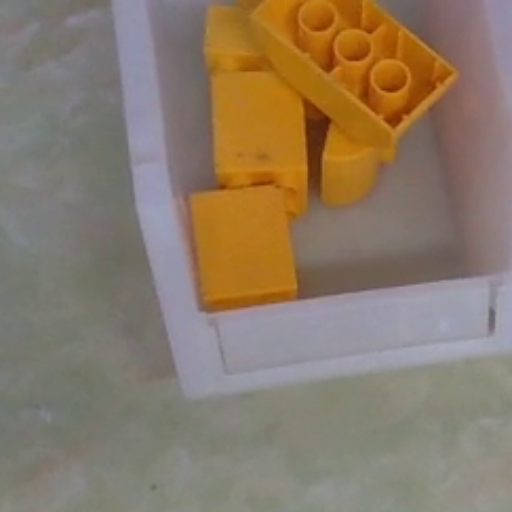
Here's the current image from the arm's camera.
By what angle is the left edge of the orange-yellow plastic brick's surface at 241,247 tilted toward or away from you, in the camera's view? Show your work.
Normal (right, down, forward): [-0.06, -0.43, -0.90]
Result: away from me by 5°
